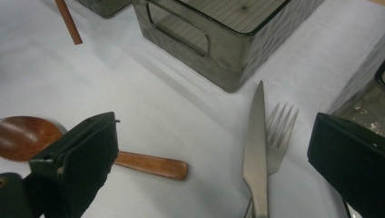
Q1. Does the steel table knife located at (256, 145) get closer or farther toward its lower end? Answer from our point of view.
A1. Closer.

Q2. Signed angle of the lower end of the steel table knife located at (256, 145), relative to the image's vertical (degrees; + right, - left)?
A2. 0

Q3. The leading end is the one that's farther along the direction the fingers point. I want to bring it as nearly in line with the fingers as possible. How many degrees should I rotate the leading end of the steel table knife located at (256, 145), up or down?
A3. Turn it 46 degrees down.

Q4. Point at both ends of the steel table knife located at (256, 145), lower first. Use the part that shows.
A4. (256, 217) and (257, 81)

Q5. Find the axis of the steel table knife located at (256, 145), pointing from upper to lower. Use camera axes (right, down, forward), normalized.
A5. [-0.15, 0.89, -0.43]

